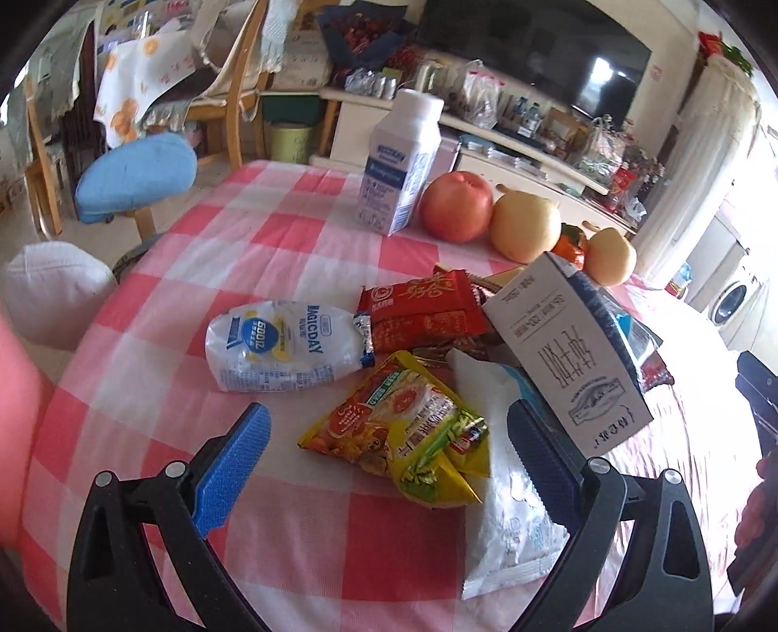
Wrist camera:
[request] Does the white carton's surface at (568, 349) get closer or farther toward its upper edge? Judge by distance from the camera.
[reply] Closer.
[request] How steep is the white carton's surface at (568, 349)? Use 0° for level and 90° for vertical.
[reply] 64 degrees.
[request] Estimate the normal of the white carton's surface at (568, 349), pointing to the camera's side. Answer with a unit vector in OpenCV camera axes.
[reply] (-0.53, 0.08, -0.84)
